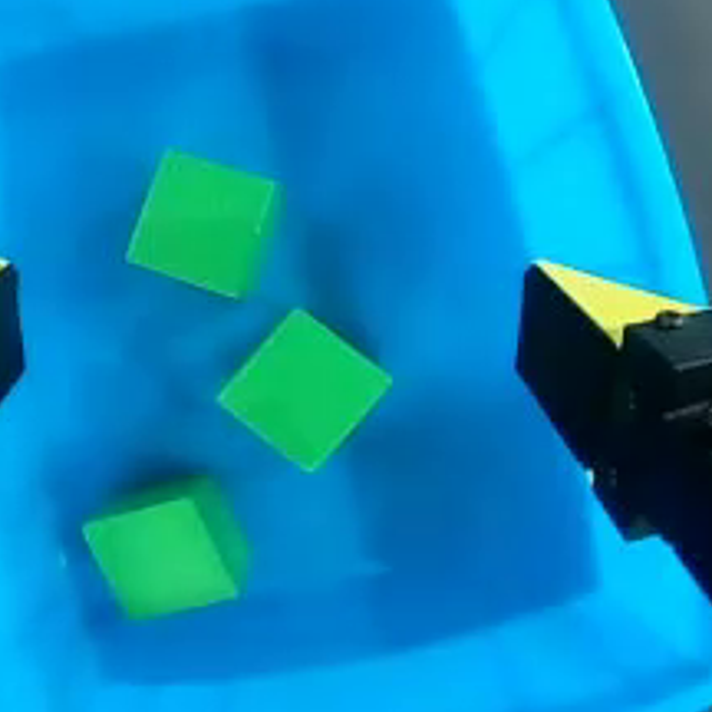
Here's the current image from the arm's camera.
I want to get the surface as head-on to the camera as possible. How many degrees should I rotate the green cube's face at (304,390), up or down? Turn it 6 degrees up
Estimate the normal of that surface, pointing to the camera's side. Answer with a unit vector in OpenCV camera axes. [0.08, 0.05, -1.00]
